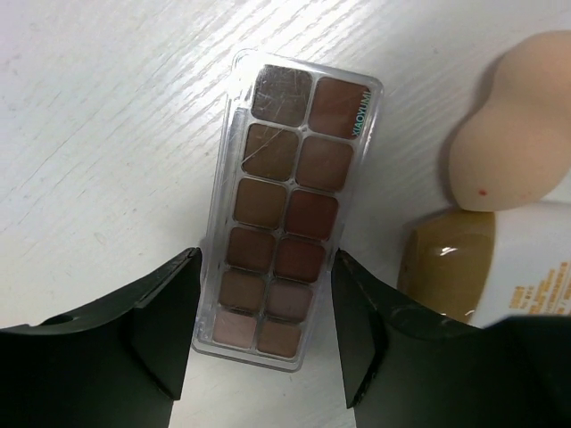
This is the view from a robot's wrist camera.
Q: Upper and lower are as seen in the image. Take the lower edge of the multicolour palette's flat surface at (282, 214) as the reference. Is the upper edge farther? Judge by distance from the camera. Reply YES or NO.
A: NO
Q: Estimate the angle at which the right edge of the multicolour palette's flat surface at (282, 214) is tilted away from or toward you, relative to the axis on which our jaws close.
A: Toward by 4 degrees.
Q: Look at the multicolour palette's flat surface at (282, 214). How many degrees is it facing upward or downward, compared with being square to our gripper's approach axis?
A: Up by 31 degrees.
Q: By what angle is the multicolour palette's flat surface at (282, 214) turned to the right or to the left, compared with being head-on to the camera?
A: Left by 5 degrees.
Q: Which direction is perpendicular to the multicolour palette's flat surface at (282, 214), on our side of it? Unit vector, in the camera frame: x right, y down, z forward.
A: x=-0.07, y=0.32, z=-0.94
